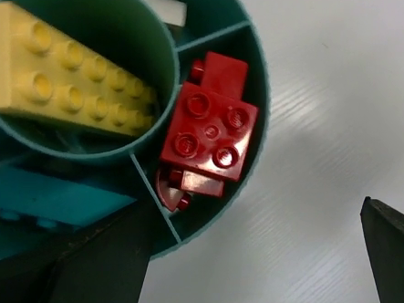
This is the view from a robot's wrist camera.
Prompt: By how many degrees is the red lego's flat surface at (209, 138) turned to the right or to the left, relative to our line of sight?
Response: To the right by 14 deg.

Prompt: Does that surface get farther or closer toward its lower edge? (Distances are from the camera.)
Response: Closer.

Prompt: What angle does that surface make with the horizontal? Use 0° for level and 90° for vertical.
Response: 4 deg.

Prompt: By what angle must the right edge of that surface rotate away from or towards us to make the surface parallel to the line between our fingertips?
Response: Turn it towards us by 24 deg.

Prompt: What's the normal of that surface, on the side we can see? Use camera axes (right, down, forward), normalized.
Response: x=0.22, y=-0.13, z=-0.97

